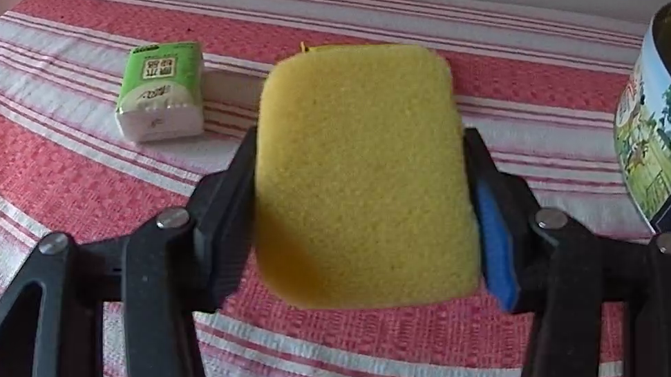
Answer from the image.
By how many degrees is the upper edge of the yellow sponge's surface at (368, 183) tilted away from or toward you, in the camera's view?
17 degrees away

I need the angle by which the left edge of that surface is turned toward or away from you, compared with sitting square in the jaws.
0 degrees

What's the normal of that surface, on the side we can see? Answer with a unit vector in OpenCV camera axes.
(-0.04, -0.28, -0.96)

